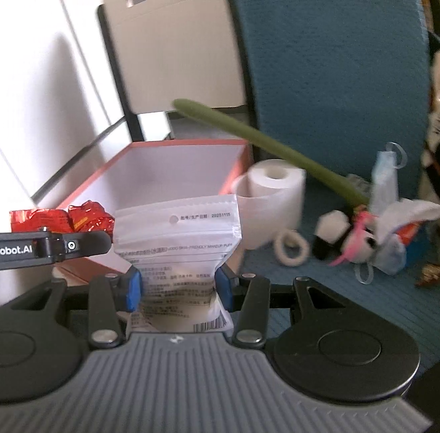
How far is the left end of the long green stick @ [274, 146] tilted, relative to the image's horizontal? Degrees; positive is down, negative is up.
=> -28
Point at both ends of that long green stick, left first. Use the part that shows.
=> [173, 101] and [367, 203]
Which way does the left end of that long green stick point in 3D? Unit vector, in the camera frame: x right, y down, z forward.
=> (-0.89, -0.46, 0.00)
